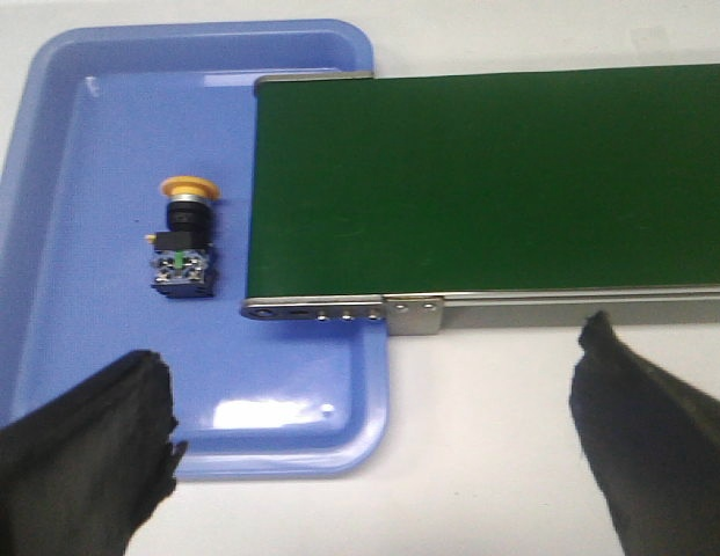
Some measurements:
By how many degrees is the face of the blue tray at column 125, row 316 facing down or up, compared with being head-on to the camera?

20 deg up

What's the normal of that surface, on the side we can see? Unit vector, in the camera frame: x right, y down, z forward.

x=-0.06, y=-0.36, z=-0.93

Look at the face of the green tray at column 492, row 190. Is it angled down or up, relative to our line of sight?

up

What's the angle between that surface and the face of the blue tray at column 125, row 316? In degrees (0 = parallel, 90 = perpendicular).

0 deg

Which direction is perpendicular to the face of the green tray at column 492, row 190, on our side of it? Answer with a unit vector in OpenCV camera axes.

x=-0.07, y=-0.36, z=-0.93

